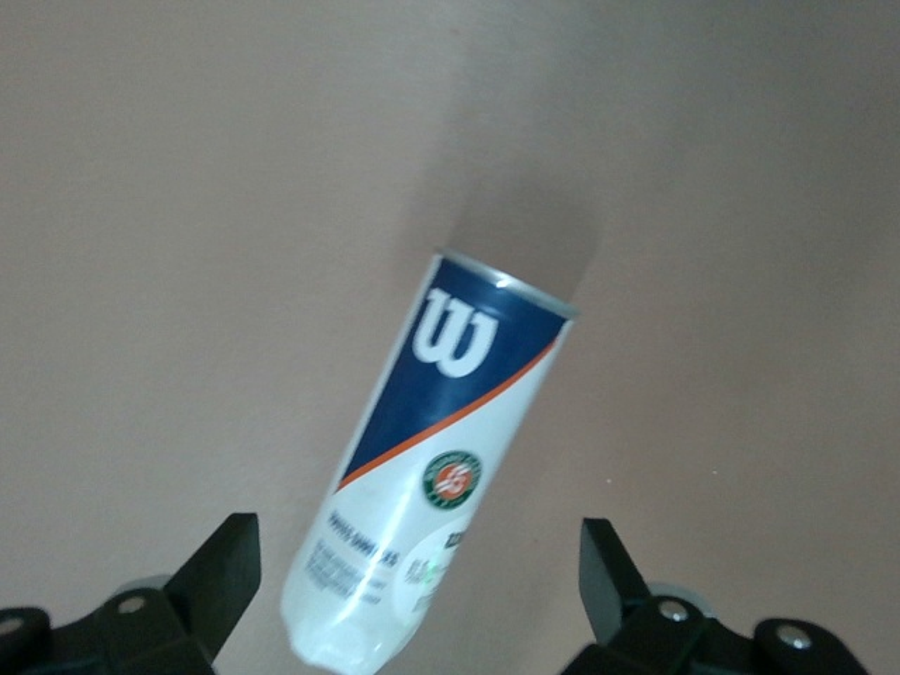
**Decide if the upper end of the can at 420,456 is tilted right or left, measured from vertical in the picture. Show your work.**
Ends: upper 507,273; lower 320,668
Result: right

